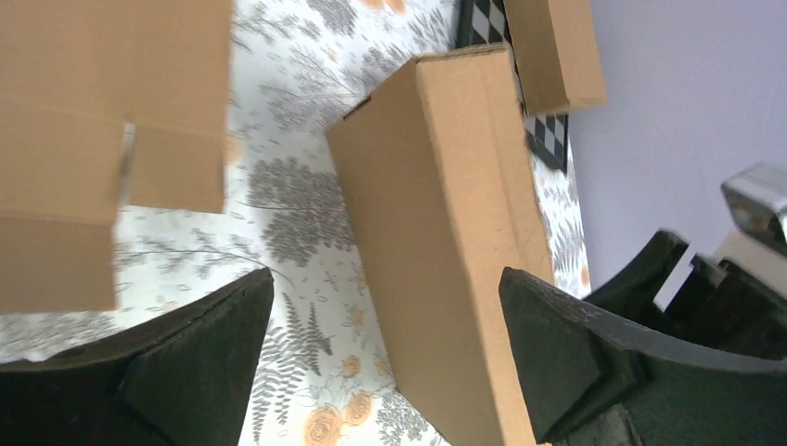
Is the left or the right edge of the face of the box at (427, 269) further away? left
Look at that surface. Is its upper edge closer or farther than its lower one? closer
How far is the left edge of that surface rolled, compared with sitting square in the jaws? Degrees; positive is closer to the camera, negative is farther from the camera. -62
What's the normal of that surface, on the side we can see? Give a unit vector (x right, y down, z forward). x=-0.89, y=0.27, z=-0.38
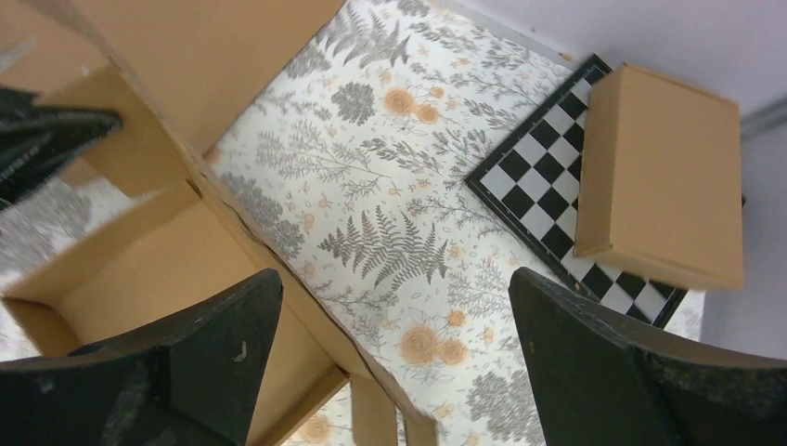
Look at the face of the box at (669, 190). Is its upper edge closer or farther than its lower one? farther
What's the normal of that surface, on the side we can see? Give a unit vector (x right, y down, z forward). x=0.17, y=-0.25, z=-0.95
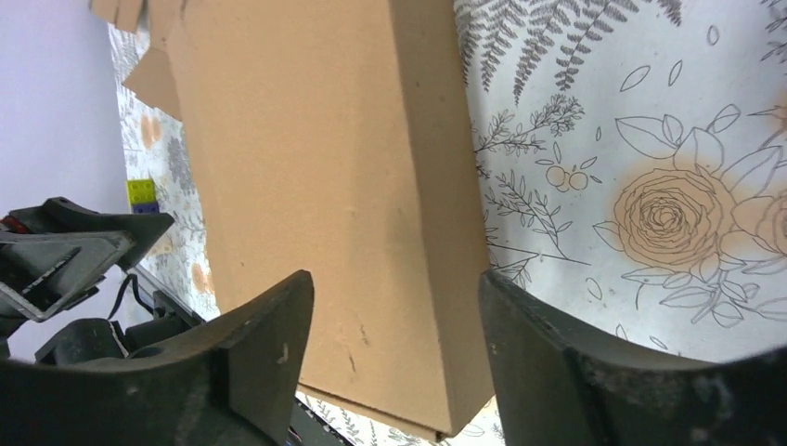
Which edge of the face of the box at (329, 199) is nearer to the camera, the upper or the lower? upper
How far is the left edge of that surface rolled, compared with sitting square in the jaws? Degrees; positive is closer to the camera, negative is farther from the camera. -41
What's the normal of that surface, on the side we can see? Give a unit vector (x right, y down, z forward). x=-0.67, y=0.15, z=-0.73
